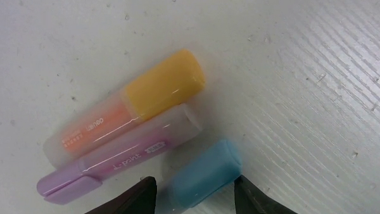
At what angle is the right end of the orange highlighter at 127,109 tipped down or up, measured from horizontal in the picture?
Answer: 32° up.
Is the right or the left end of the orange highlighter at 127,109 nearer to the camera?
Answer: Right.
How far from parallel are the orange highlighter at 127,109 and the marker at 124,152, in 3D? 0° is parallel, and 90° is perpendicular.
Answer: 7°.
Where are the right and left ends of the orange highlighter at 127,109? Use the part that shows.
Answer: 199,64 and 47,158
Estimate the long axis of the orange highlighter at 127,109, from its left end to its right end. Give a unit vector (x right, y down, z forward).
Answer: x=0.83, y=-0.45, z=-0.34
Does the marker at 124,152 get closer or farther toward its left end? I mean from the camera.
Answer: Farther.
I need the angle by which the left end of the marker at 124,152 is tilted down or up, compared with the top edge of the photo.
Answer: 29° down.
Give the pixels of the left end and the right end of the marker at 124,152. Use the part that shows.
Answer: 42,198 and 193,113
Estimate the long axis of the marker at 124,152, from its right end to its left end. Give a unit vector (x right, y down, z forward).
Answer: x=-0.85, y=0.48, z=0.23
